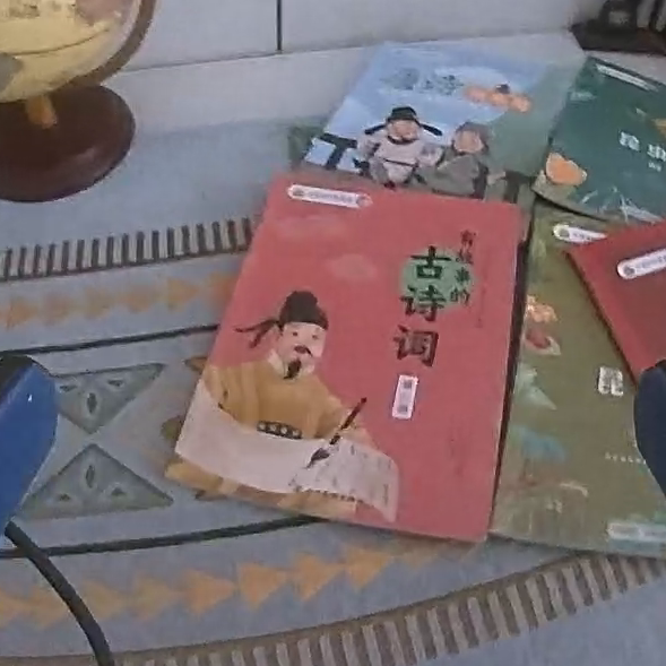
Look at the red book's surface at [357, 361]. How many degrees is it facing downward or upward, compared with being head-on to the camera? 29 degrees upward
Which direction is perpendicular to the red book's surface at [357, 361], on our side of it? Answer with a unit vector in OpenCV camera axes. (-0.04, -0.52, -0.85)
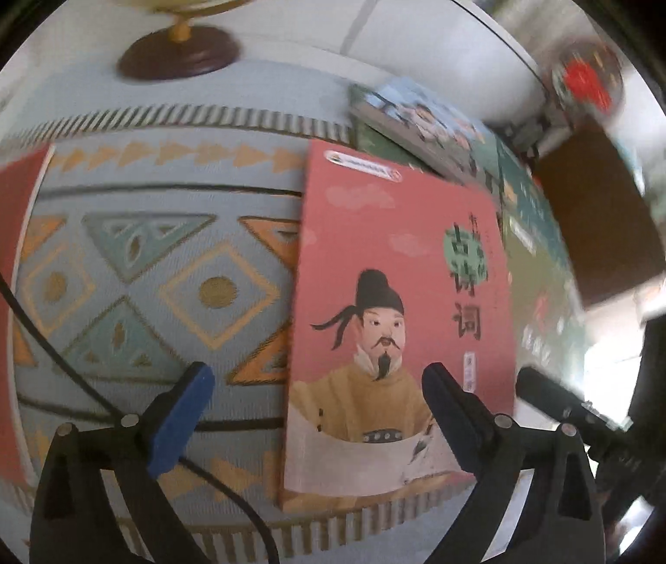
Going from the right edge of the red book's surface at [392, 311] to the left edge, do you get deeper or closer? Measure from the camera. closer
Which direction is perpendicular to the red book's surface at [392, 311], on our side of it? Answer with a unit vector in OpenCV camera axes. (0.30, -0.29, -0.91)
